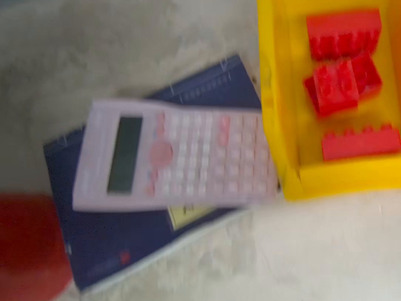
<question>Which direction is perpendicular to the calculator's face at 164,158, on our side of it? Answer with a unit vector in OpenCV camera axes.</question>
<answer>x=-0.43, y=-0.27, z=-0.86</answer>
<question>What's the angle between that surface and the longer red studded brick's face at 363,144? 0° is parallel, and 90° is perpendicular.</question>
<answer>3°</answer>
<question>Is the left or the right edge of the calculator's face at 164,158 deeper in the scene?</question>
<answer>Left</answer>
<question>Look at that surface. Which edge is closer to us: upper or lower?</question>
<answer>Lower</answer>
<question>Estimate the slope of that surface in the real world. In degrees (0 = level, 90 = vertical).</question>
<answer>2°</answer>
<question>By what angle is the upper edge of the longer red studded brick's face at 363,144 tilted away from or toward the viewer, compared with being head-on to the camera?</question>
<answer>19° away</answer>
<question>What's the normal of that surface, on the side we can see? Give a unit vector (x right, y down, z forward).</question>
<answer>x=-0.46, y=-0.29, z=-0.84</answer>
